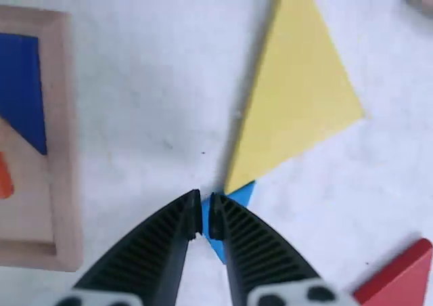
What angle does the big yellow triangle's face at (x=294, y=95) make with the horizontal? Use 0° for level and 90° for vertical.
1°

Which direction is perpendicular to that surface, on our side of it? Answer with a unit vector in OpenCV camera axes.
(-0.05, 0.30, -0.95)

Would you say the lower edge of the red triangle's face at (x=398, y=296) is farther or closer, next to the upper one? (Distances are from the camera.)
Farther

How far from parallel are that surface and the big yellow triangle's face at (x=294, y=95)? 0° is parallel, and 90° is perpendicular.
1°

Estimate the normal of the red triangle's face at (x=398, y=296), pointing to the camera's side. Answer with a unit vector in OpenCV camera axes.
(-0.05, 0.32, -0.95)

